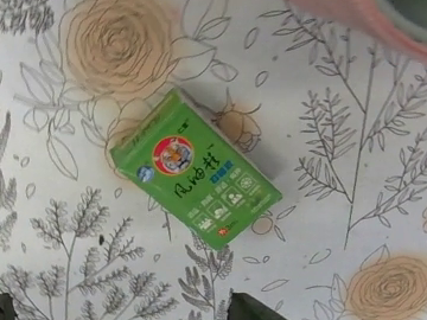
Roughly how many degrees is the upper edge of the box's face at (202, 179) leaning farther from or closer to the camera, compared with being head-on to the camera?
25° closer
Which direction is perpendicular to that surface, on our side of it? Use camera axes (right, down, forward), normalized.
[0.20, 0.38, -0.90]
